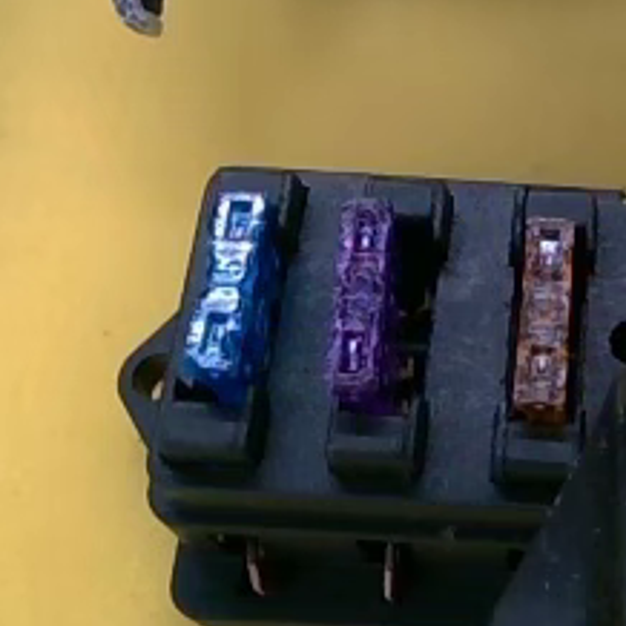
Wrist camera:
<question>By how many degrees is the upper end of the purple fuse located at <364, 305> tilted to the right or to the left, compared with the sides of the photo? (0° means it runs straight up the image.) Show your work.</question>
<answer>Ends: upper <366, 199>; lower <362, 412>
Result: 1 deg right</answer>
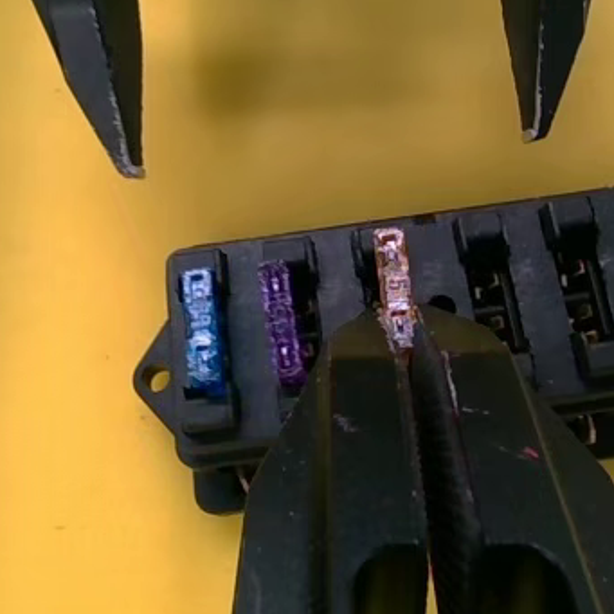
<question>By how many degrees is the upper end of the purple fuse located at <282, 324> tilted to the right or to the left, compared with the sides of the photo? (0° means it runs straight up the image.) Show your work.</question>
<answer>Ends: upper <270, 261>; lower <294, 388>
Result: 11 deg left</answer>
